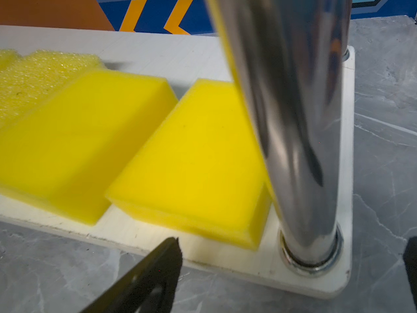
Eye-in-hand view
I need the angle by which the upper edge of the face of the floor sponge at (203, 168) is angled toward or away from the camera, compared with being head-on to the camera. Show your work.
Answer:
Normal (right, down, forward): (-0.31, -0.55, -0.77)
Result: away from the camera by 33°
